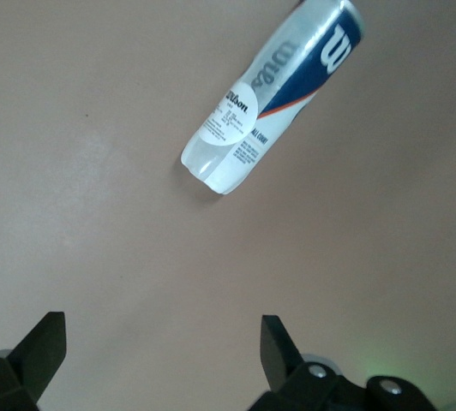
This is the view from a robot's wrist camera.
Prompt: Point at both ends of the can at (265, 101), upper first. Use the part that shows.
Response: (350, 2) and (199, 179)

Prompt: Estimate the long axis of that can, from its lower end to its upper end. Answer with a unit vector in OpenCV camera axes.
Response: [0.66, -0.74, -0.13]

